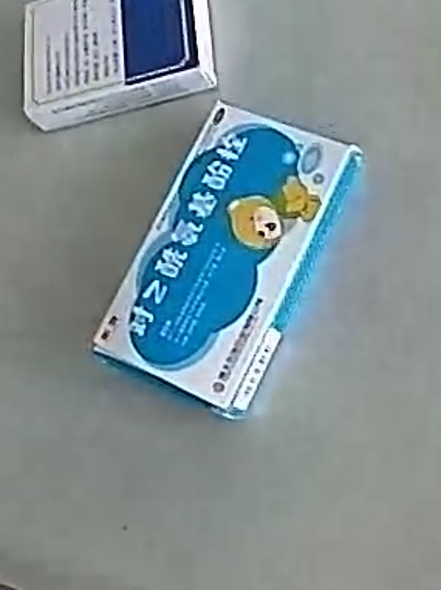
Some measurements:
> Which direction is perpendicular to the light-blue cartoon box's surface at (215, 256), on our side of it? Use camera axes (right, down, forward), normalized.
[-0.31, -0.26, -0.92]
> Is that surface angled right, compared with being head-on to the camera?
No.
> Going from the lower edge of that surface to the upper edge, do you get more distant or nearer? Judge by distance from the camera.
More distant.
